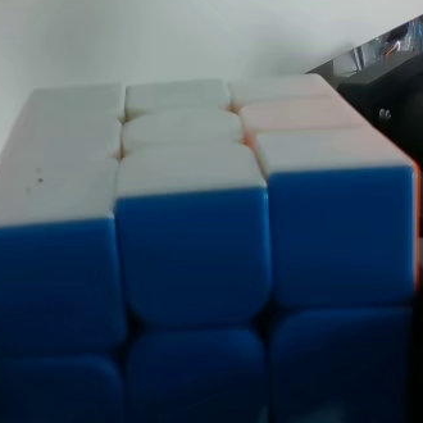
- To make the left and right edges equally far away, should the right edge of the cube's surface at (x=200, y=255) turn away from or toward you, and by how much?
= turn it toward me by 4°
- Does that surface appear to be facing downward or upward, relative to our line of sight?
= down
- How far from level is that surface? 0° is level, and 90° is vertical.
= 42°
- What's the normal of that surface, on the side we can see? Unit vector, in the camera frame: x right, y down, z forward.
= [0.08, 0.38, -0.92]
